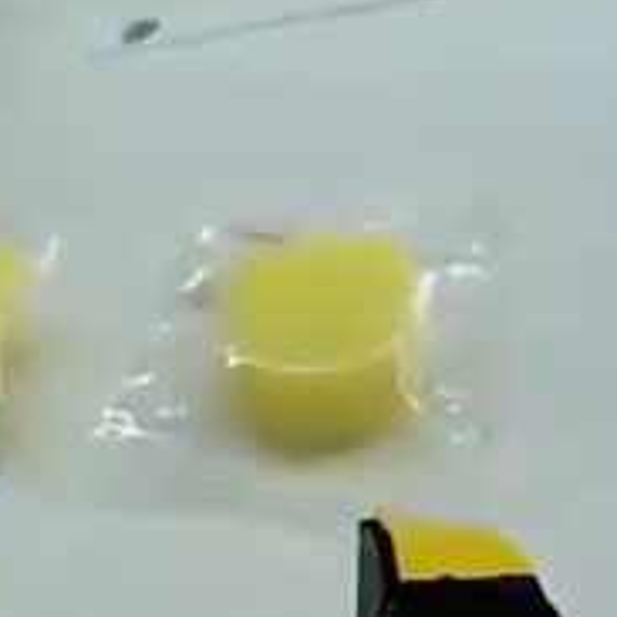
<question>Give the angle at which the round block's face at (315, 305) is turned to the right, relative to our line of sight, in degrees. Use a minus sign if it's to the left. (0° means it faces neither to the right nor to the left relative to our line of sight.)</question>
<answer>-14</answer>
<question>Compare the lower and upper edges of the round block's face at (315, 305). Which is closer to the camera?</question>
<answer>Lower</answer>
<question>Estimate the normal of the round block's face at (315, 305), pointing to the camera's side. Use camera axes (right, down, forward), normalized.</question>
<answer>[-0.20, -0.63, -0.75]</answer>
